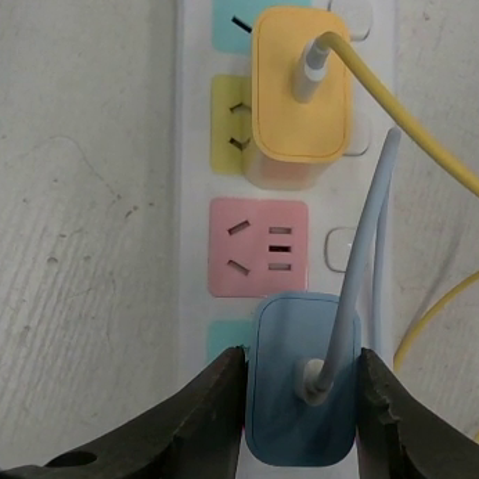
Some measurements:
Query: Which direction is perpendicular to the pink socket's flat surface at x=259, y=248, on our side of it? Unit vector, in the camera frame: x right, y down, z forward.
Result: x=0.04, y=-0.10, z=-0.99
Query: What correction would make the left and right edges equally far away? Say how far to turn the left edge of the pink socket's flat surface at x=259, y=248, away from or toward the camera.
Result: turn it away from the camera by 5 degrees
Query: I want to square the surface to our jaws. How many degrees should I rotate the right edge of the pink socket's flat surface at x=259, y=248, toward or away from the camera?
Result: turn it toward the camera by 11 degrees
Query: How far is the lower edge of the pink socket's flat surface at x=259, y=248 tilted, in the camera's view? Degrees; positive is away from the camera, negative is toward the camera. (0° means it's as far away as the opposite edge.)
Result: -5
